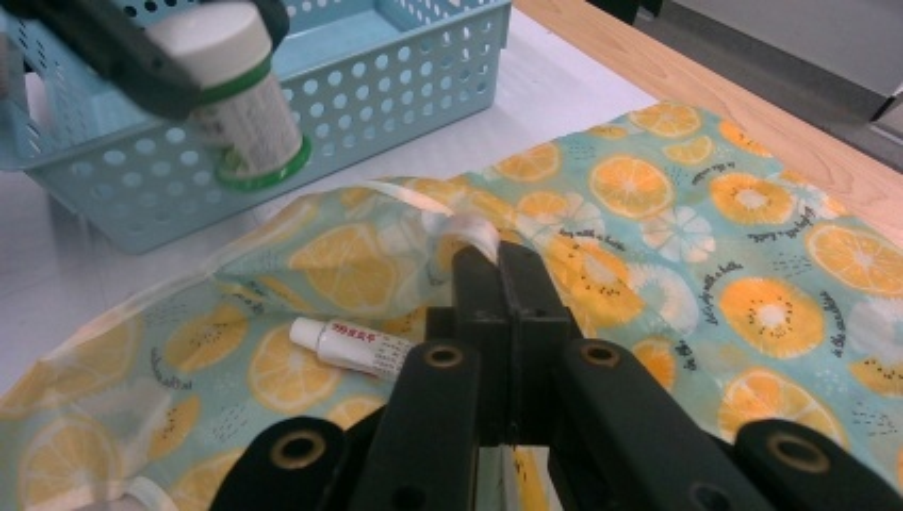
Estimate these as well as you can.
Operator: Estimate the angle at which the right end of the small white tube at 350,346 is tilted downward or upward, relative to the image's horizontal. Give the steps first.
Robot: Ends: right 407,364; left 291,327
Result: 18 deg downward
